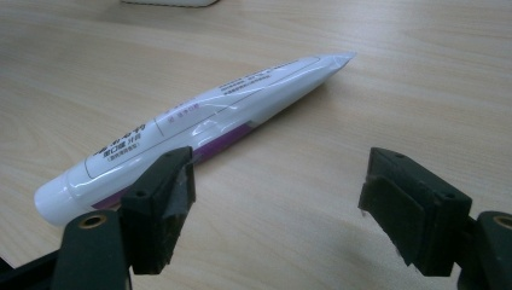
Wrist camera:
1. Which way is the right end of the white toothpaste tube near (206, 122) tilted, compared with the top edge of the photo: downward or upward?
up
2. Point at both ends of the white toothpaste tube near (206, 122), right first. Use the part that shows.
(352, 50) and (35, 206)
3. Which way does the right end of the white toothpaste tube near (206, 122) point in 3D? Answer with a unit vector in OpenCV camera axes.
(0.88, -0.45, 0.11)
